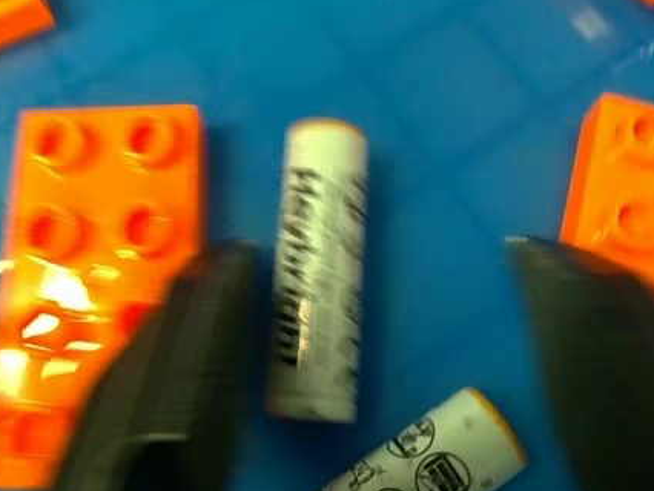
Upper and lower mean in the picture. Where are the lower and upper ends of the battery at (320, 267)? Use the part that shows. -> (313, 420) and (326, 119)
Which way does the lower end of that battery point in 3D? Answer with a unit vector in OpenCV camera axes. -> (-0.04, 0.98, -0.20)
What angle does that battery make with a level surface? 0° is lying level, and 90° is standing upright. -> 3 degrees.
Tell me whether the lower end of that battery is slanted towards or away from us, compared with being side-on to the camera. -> Towards.
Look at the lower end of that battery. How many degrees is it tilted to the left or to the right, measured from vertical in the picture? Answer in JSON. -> {"direction": "left", "degrees": 2}
